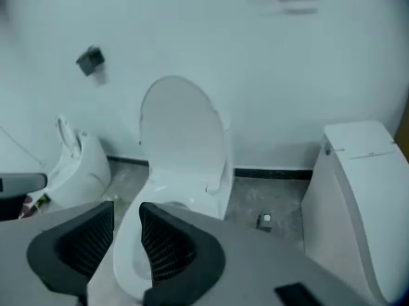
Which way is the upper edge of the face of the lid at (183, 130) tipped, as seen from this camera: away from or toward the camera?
toward
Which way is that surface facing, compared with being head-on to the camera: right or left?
left
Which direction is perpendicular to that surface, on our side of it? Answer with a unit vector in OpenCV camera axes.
x=-0.20, y=0.48, z=-0.85
